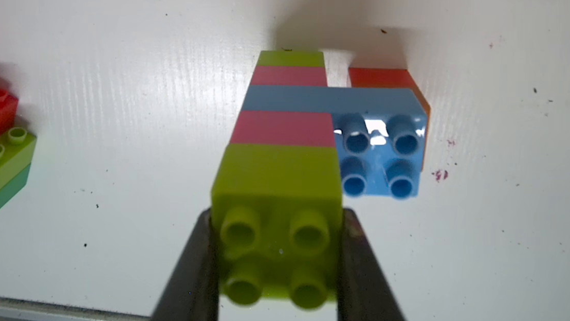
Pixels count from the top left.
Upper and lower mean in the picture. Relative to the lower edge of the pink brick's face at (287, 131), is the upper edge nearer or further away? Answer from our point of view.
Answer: Further away.
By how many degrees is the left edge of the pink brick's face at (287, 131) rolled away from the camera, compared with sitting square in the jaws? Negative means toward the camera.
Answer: -1
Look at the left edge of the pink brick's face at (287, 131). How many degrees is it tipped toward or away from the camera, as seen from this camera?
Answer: Toward by 4°.
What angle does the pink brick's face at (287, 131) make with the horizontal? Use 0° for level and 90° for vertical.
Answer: 90°.
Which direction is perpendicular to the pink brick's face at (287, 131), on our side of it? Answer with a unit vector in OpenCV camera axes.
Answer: x=0.03, y=-0.83, z=-0.56
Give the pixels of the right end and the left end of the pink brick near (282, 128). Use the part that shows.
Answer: (334, 131) and (231, 126)
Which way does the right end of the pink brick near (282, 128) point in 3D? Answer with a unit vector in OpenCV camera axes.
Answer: x=1.00, y=0.04, z=0.00
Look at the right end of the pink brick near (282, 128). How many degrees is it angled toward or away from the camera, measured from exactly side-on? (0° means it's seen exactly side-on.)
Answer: 0°.
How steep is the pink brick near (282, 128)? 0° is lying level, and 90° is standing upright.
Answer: 1°.
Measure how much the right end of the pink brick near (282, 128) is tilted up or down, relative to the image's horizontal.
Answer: Down by 2°.
